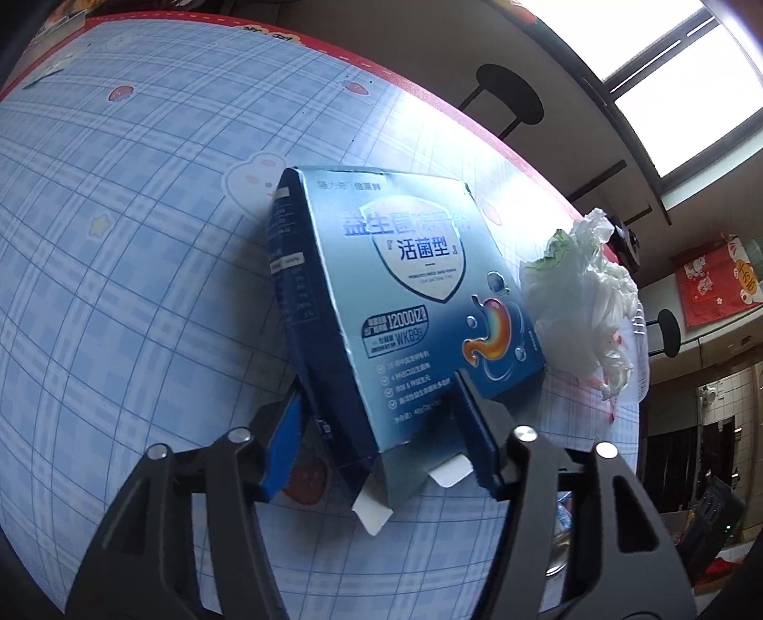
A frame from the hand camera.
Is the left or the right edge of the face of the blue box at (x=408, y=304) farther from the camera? The right edge
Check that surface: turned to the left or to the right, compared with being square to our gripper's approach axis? To the right
